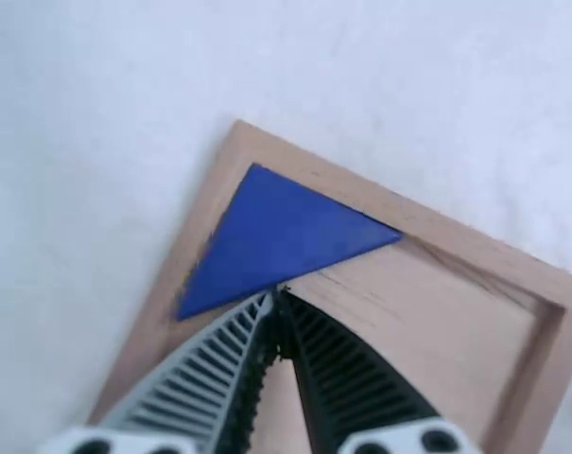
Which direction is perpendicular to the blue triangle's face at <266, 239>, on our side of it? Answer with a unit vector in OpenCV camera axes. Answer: x=0.00, y=-0.12, z=-0.99
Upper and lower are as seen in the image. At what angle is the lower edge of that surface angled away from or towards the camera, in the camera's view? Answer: 5 deg towards the camera.
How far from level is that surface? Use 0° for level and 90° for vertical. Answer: 5 deg.
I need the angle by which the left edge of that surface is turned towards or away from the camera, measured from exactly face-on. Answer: 3 deg away from the camera.
